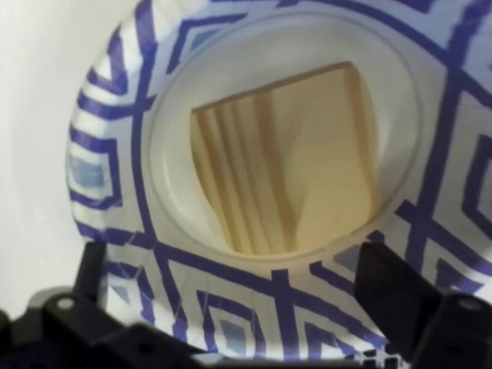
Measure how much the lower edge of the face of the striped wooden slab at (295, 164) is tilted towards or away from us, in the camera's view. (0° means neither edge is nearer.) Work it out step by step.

Normal (right, down, forward): (0.13, 0.40, -0.91)
Result: away by 22 deg

